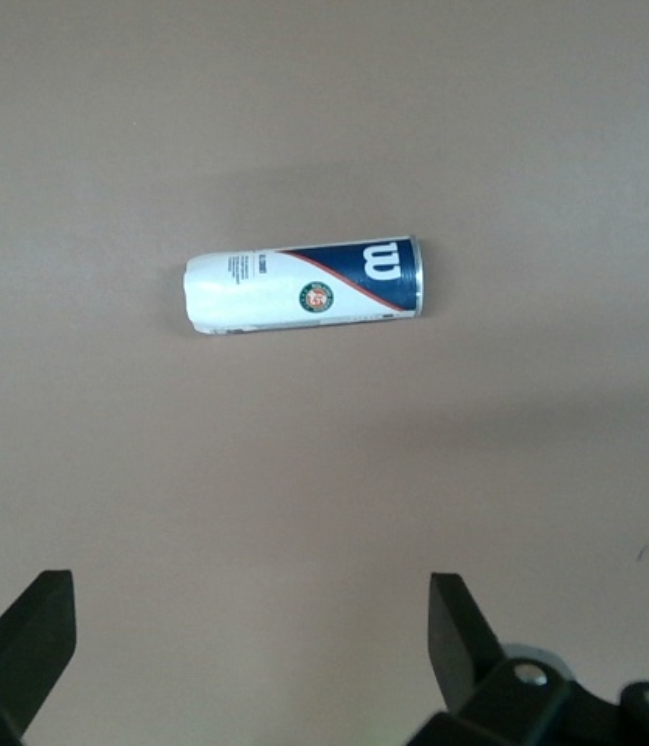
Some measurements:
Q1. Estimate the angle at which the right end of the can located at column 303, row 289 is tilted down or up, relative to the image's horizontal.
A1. 5° up.

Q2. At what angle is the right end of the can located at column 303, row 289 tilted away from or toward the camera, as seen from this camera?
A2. 2° toward the camera.

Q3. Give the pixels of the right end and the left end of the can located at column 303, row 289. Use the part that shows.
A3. column 423, row 279 and column 185, row 298

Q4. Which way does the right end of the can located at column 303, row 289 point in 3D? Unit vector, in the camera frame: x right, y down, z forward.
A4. (1.00, -0.07, 0.00)

